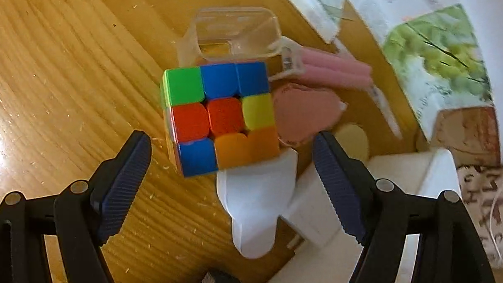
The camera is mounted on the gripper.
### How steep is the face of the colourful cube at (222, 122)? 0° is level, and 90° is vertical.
1 degree

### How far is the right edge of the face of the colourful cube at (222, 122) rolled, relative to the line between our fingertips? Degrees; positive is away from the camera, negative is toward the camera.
17

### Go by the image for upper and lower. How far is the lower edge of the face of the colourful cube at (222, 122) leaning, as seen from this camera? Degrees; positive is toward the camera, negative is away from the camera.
-1

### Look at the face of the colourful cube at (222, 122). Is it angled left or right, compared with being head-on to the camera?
Right

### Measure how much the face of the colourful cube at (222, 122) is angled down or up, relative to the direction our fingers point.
Up by 27 degrees

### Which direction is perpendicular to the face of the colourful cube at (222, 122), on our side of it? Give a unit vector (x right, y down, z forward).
x=0.38, y=0.08, z=-0.92

